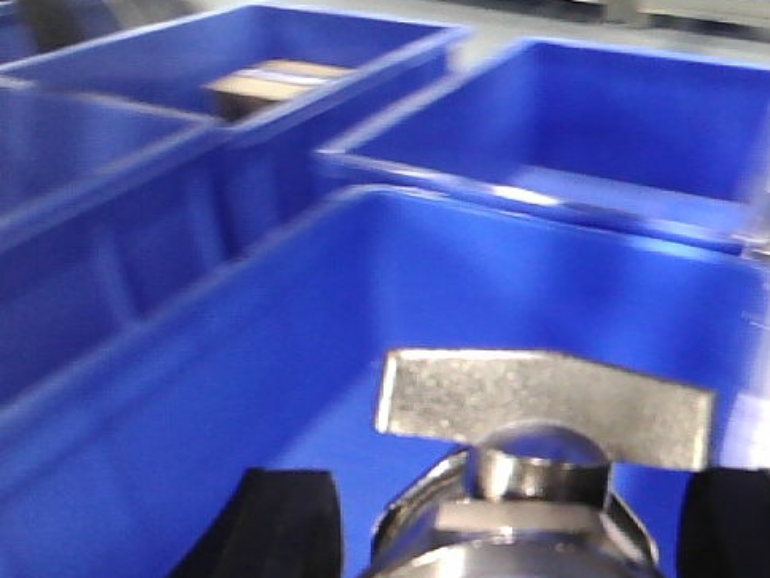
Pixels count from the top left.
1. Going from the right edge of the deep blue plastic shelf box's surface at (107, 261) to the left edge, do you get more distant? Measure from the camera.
no
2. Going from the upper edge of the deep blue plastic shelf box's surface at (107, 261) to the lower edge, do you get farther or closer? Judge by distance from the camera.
farther
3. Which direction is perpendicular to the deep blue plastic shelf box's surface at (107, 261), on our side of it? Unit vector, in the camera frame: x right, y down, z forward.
[0.85, 0.27, -0.46]
